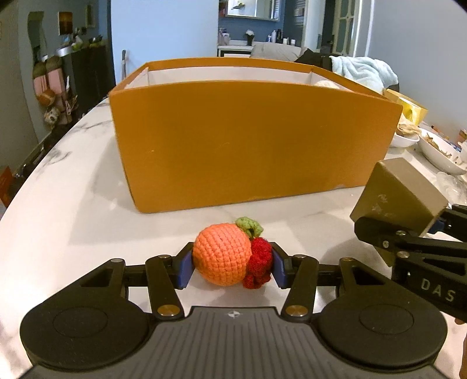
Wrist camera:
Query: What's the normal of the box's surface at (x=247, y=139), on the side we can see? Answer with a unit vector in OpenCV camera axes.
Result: x=0.23, y=0.63, z=-0.74
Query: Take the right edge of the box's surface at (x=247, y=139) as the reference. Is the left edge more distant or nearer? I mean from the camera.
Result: Nearer.
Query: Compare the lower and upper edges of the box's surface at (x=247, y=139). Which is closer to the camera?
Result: Upper.
